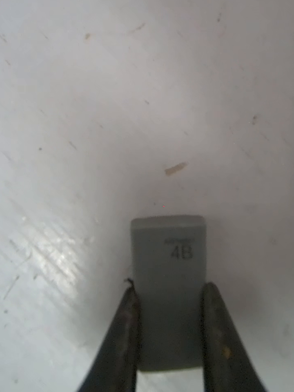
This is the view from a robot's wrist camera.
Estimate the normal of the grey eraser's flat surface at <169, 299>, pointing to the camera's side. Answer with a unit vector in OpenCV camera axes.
[-0.01, 0.18, -0.98]
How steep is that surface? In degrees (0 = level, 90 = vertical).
4°
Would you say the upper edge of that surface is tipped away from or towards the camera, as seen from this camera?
towards
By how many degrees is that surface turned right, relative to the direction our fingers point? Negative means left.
4
